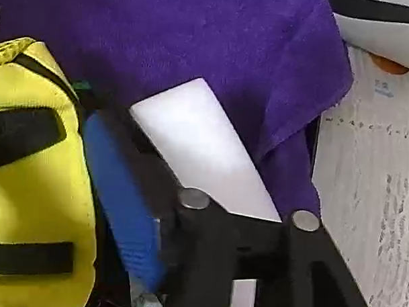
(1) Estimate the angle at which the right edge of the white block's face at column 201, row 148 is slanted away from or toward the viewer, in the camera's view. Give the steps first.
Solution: Normal (right, down, forward): x=0.10, y=-0.21, z=-0.97
Result: 5 degrees away.
